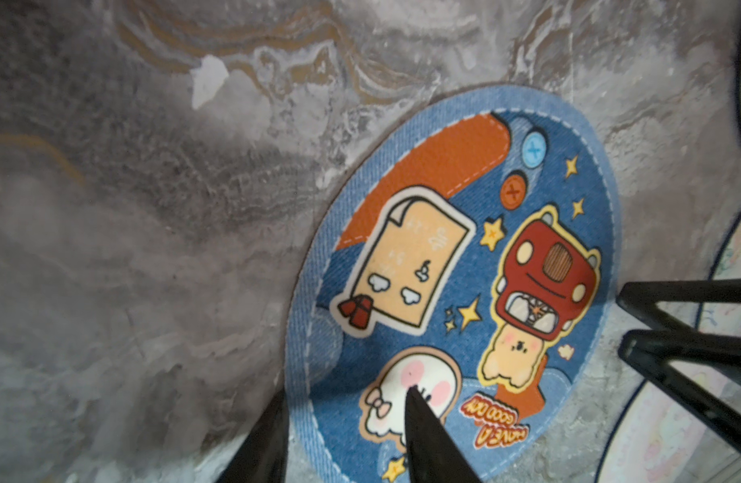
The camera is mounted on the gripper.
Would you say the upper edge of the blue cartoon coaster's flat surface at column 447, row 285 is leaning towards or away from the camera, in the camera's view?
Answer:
towards
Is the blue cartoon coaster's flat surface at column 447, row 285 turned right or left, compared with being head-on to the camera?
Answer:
right
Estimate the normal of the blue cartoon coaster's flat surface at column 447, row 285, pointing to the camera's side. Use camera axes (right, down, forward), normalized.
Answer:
(0.41, 0.23, -0.88)
